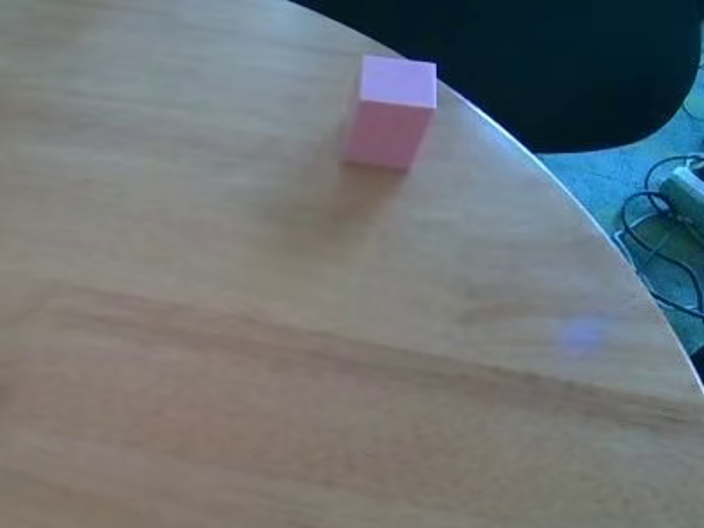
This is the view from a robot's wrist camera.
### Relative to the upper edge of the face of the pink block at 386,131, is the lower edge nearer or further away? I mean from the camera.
Further away

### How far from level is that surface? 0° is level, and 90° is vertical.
88 degrees

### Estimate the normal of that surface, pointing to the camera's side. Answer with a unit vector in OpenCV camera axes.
x=-0.05, y=0.73, z=-0.68

